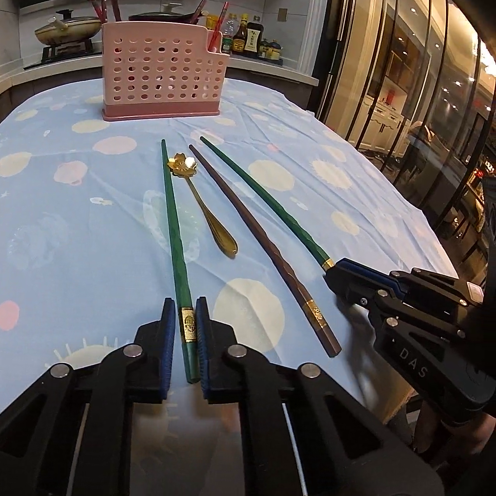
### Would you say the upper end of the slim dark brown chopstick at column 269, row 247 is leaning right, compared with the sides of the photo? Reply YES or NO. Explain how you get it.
Ends: upper column 190, row 145; lower column 336, row 355
Result: NO

